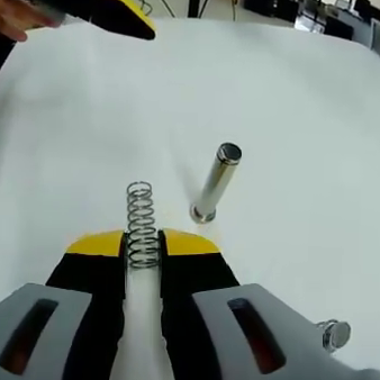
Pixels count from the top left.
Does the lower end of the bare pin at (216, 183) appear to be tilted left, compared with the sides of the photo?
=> Yes.
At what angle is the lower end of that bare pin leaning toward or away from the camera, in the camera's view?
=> Away from the camera by 56°.
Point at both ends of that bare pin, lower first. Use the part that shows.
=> (196, 222) and (234, 143)
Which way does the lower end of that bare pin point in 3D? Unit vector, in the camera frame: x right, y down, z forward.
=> [-0.18, 0.52, 0.84]
